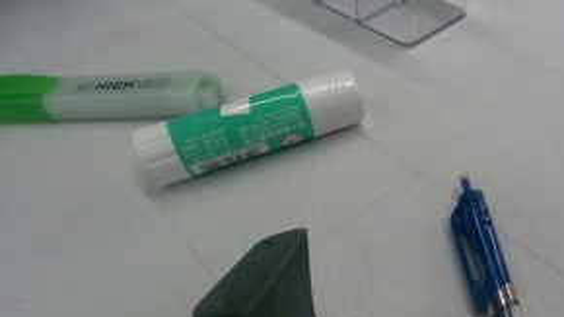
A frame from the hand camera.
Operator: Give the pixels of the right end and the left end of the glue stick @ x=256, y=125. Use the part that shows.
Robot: x=359, y=92 and x=141, y=163
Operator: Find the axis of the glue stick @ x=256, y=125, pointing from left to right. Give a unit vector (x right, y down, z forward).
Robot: (0.93, -0.36, 0.04)
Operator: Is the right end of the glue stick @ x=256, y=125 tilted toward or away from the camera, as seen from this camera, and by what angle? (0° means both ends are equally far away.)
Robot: Away from the camera by 1°.
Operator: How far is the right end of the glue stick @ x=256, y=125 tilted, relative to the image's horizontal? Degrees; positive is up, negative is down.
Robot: 18
